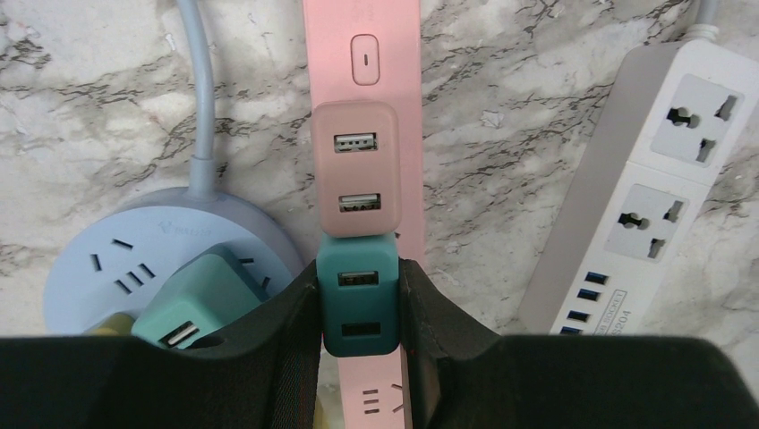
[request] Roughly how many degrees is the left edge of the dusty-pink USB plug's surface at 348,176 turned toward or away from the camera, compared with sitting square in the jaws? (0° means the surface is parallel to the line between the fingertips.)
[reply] 2 deg toward the camera
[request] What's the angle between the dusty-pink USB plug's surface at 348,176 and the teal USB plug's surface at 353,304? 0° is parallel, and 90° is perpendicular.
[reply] 0 deg
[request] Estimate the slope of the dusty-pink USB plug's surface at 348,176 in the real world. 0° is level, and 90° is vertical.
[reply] 5 deg
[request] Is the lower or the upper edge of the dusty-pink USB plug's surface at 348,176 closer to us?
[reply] the upper edge
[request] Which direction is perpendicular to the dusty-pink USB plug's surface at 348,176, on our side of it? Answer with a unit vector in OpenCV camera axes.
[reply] (0.04, 0.25, -0.97)
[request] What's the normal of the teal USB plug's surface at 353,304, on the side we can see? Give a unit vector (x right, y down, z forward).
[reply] (0.05, 0.25, -0.97)
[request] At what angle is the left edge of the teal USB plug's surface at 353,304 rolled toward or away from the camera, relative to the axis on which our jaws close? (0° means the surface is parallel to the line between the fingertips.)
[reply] 3 deg toward the camera
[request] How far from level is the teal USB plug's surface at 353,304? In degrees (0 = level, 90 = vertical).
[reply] 5 deg
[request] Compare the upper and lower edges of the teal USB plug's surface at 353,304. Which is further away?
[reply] the lower edge
